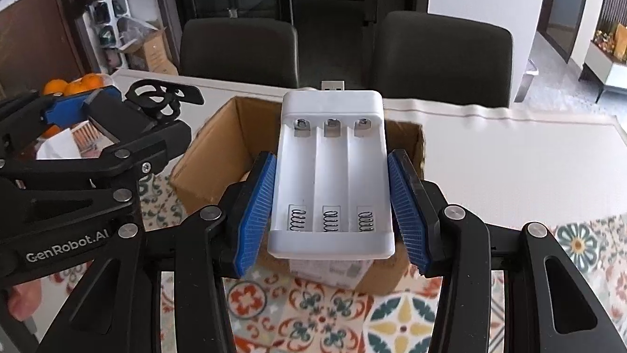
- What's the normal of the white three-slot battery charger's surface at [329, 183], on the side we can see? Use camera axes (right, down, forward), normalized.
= [-0.10, -0.36, -0.93]
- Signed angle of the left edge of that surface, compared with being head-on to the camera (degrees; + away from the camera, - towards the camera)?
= 3
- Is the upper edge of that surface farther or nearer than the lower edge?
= farther
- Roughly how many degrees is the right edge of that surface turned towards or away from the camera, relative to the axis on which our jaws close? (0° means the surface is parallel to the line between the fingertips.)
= 3° towards the camera
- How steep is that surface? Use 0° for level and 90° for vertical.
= 18°
